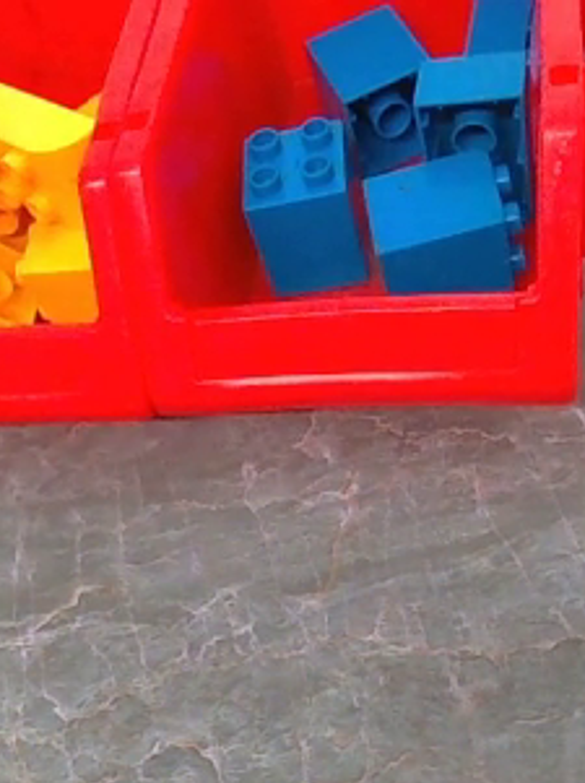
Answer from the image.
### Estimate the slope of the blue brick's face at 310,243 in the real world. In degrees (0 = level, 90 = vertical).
82 degrees

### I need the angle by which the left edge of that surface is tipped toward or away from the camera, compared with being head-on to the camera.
Away by 6 degrees

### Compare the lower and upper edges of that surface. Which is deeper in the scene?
Lower

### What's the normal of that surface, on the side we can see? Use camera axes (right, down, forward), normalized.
(-0.10, 0.70, -0.70)

